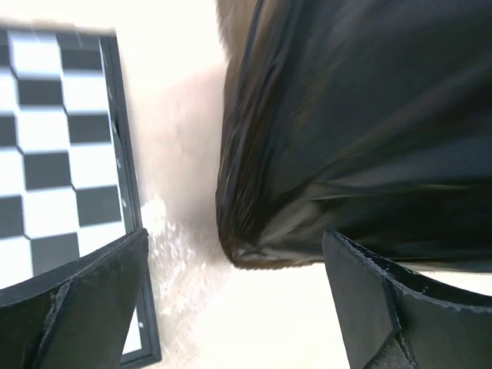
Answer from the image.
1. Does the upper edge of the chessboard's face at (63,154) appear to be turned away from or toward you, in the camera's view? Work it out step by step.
Normal (right, down, forward): [0.37, -0.23, -0.90]
Result: away
